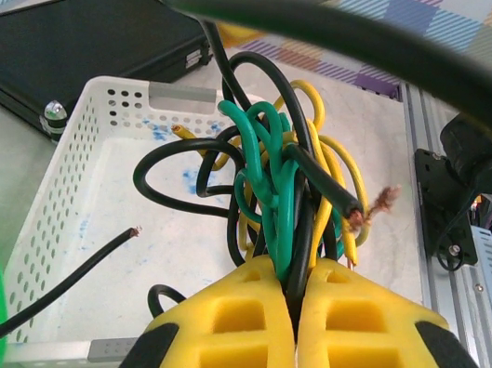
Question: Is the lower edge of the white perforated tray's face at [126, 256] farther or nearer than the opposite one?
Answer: Nearer

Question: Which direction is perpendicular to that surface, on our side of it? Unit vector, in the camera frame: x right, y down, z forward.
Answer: (0.17, -0.62, -0.77)

